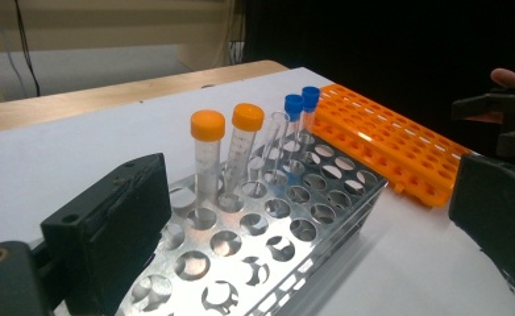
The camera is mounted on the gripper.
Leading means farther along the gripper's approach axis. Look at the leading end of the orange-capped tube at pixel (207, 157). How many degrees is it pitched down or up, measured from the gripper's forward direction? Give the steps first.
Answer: Ends: lower (206, 204); upper (208, 109)
Axis, upper to lower (right, down, forward): (-0.13, 0.75, 0.65)
Fingers: (0.07, -0.30, 0.95)
Result: Down by 67 degrees
